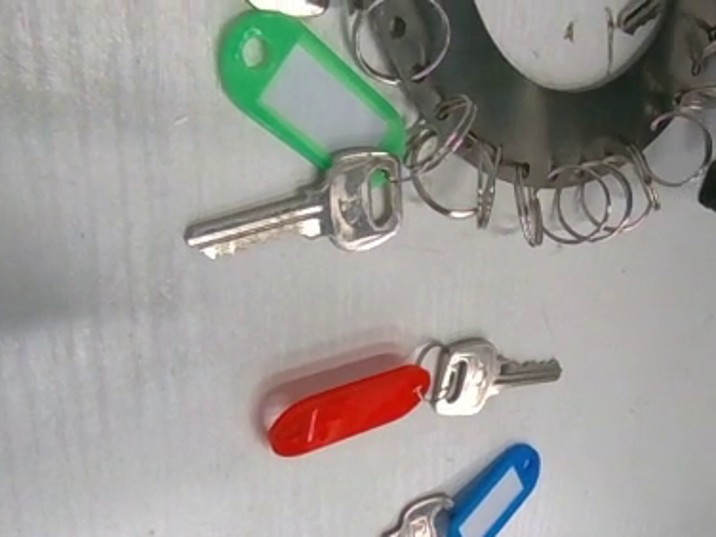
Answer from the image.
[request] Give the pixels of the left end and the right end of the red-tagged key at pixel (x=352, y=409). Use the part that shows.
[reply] (x=269, y=440) and (x=431, y=379)
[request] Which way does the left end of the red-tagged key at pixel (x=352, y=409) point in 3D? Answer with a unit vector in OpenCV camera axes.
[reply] [-0.86, 0.25, -0.45]
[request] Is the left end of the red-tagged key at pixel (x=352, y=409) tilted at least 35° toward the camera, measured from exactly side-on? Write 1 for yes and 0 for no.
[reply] 0
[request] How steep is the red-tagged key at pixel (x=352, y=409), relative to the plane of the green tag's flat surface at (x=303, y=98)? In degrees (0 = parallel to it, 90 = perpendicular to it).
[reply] 0°
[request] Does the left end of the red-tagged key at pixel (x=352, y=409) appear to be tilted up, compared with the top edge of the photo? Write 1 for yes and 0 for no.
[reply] 0
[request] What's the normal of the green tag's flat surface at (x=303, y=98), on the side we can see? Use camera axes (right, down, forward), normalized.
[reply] [0.52, 0.31, -0.80]
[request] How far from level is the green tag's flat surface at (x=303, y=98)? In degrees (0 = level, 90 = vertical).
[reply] 1°
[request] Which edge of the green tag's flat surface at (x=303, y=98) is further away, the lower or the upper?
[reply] The lower edge
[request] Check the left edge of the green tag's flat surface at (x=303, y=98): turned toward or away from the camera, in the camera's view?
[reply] Toward the camera
